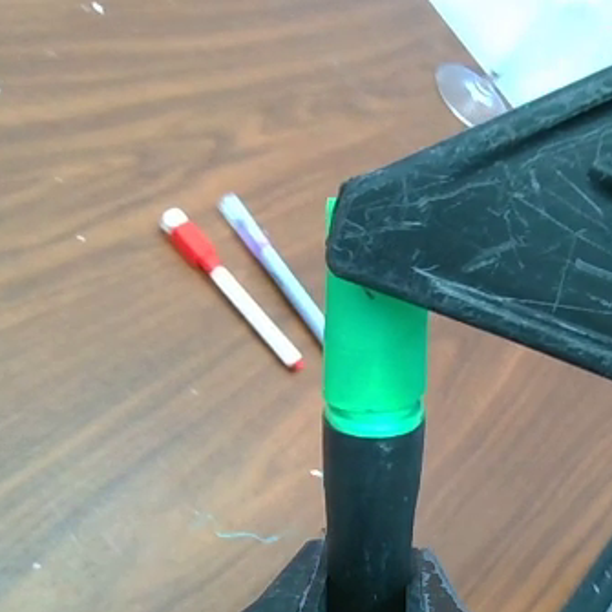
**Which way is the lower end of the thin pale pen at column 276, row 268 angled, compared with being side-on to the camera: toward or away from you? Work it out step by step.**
Ends: lower column 327, row 335; upper column 223, row 196
Axis, upper to lower (right, down, forward): x=0.58, y=0.78, z=-0.24
Result: toward

